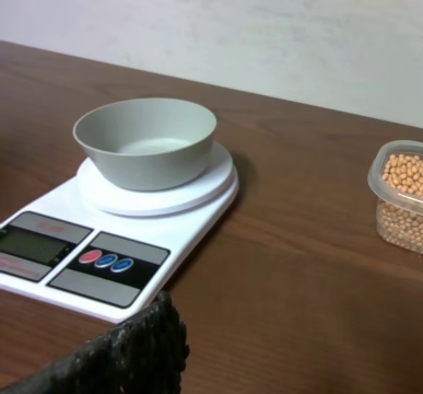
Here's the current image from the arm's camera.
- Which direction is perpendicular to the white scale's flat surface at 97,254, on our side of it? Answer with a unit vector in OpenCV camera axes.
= [-0.14, -0.73, -0.67]
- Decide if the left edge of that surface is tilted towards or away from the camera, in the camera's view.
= Away
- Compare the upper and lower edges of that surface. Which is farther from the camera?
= Upper
